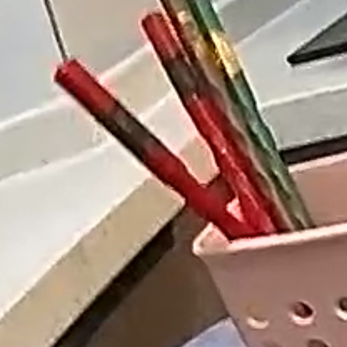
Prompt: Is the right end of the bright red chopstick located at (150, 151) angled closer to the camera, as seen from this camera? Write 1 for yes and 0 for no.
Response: 0

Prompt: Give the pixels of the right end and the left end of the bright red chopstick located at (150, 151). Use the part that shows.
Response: (242, 238) and (60, 64)

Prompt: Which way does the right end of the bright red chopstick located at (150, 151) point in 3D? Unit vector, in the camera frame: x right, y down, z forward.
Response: (0.70, 0.63, 0.35)

